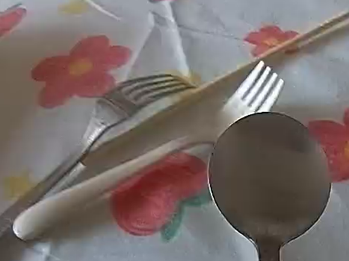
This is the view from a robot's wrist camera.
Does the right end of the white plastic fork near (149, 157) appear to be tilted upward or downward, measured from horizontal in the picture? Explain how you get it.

Ends: right (286, 86); left (15, 234)
Result: up

